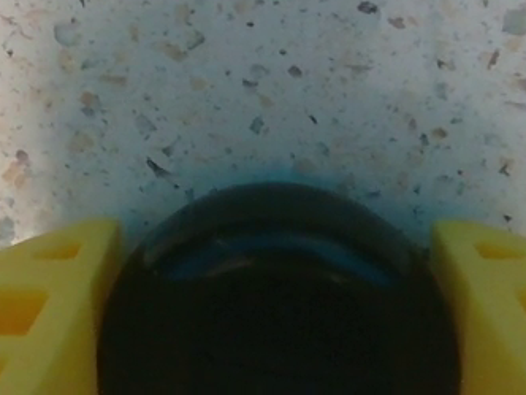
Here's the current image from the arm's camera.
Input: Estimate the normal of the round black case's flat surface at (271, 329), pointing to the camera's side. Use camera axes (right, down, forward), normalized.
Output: (-0.06, 0.27, -0.96)
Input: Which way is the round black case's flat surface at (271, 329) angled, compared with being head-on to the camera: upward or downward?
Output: down
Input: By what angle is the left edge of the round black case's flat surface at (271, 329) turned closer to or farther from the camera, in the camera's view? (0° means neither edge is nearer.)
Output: 3 degrees farther
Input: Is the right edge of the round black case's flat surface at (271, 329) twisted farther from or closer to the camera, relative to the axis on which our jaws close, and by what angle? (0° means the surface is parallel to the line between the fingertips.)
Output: 2 degrees closer
